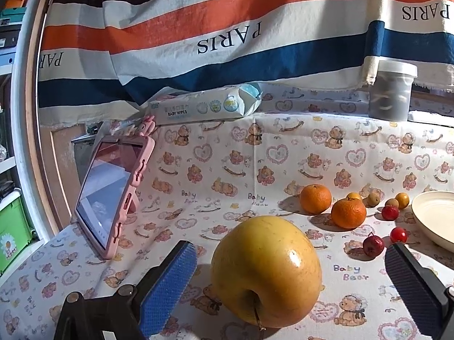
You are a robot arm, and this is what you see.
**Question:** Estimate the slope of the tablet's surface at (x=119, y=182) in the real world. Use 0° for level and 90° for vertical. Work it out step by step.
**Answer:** Normal (right, down, forward): x=-0.55, y=-0.42, z=-0.72
Up: x=-0.09, y=-0.95, z=-0.30
Result: 48 degrees

